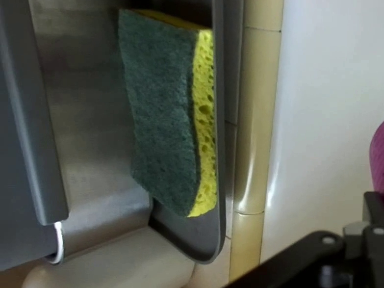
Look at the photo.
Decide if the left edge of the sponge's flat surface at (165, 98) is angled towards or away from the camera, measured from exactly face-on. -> Away.
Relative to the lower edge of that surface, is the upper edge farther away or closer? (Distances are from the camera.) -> Closer.
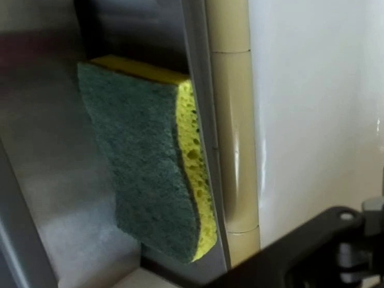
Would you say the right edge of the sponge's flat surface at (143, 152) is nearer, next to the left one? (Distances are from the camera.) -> Yes.
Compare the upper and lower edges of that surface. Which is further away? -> Lower.
